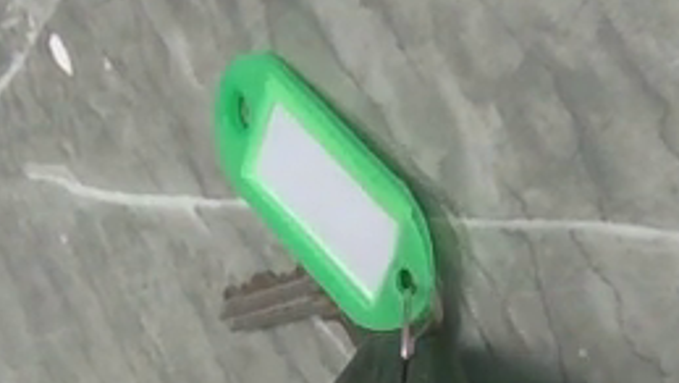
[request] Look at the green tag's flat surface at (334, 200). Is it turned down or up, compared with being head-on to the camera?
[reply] Down
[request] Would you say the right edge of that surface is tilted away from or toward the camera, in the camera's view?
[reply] Toward the camera
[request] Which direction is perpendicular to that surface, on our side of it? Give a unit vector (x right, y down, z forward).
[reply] [-0.73, 0.17, -0.67]
